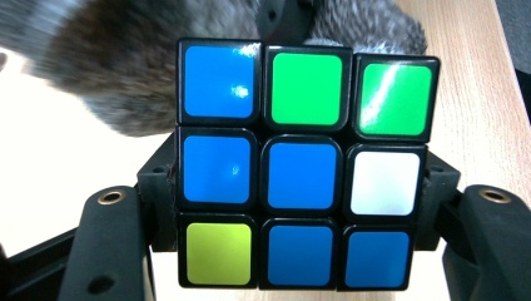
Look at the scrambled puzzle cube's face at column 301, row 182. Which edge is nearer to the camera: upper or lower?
upper
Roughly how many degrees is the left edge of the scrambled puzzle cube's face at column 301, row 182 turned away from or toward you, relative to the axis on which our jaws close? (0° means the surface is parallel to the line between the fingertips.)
away by 1°
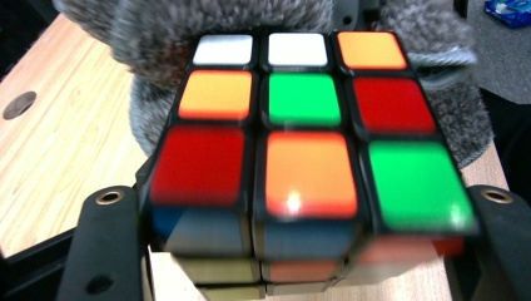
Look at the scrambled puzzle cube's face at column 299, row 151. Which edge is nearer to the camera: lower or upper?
lower
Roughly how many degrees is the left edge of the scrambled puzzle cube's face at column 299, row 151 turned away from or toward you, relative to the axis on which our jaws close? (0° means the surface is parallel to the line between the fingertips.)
away by 2°
